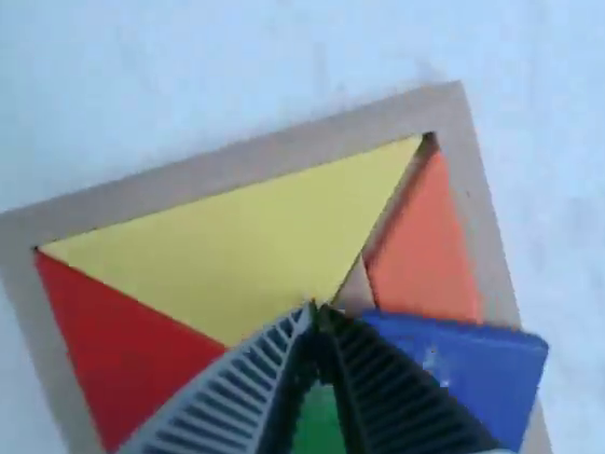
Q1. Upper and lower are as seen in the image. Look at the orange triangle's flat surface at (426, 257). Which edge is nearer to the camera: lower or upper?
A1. upper

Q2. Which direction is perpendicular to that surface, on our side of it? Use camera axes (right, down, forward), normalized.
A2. x=0.00, y=0.09, z=-1.00

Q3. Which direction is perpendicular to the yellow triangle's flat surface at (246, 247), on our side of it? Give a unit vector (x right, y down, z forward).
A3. x=-0.06, y=0.08, z=-1.00

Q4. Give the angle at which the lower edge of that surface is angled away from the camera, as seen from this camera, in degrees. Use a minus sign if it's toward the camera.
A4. 7

